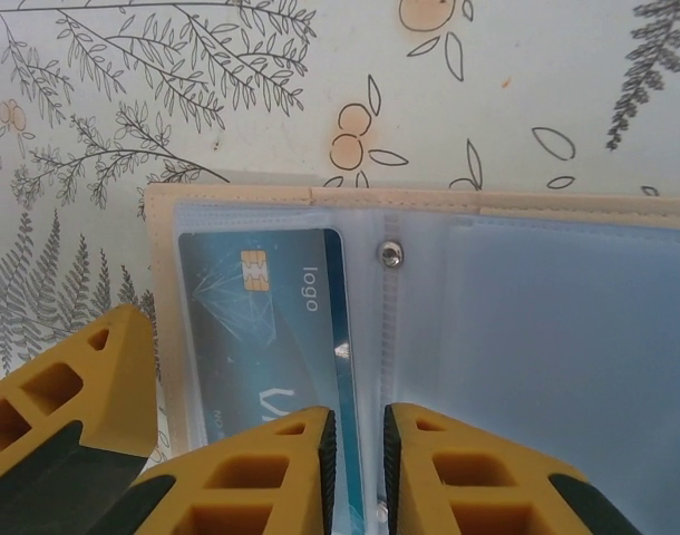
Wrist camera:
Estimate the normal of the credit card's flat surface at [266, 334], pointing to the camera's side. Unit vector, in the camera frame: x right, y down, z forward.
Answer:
(-0.50, 0.19, -0.84)
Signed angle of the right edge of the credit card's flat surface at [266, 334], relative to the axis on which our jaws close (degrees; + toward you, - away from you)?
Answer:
28
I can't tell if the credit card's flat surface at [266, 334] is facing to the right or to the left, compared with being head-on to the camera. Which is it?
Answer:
To the left
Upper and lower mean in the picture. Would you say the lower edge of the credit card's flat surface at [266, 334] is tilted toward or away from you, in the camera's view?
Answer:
Away from me
